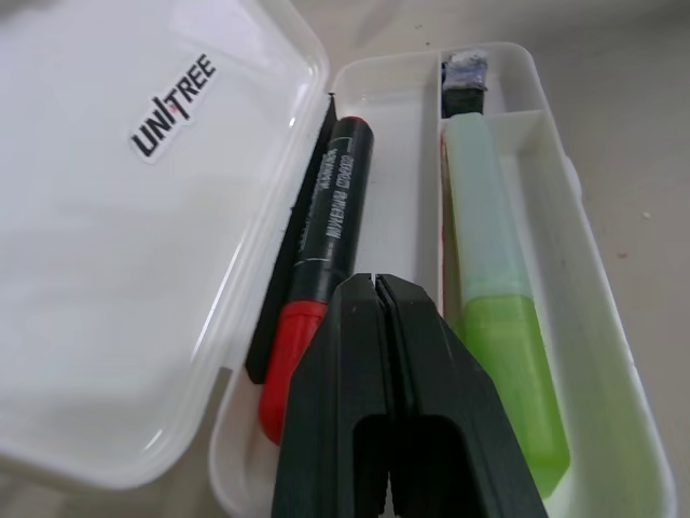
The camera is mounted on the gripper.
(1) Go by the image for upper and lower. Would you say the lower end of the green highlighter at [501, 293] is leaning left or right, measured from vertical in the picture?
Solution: Right
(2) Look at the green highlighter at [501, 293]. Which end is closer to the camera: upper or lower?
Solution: Lower
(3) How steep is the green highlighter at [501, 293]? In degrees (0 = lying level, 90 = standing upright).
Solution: 2 deg
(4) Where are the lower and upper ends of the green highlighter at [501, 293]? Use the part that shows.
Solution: [547, 496] and [458, 114]
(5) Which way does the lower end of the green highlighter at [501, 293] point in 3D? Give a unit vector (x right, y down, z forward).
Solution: [-0.06, 0.73, -0.68]
